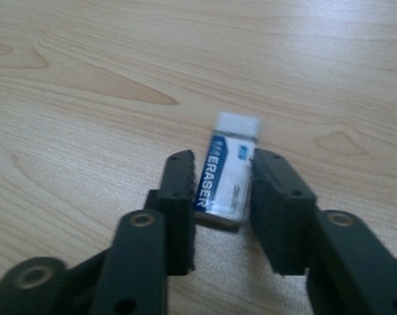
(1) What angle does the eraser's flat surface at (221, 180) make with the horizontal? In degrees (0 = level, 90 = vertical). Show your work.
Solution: Normal (right, down, forward): x=-0.01, y=-0.41, z=-0.91
Up: x=-0.03, y=-0.43, z=-0.90
Result: 2 degrees.
